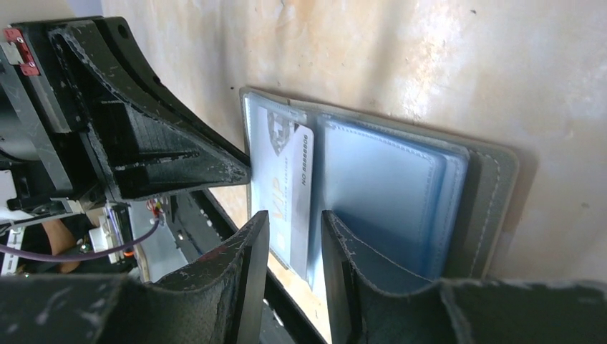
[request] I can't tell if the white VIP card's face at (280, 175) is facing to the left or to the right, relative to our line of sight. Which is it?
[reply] left
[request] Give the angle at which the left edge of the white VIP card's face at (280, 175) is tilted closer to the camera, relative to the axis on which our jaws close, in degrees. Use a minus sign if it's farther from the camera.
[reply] -55
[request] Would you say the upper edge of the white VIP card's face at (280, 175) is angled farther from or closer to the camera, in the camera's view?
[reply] closer
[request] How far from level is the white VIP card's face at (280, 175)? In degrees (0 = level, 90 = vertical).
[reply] 3°
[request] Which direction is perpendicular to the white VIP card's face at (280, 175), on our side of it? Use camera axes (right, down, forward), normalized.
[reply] [-0.81, 0.19, -0.55]
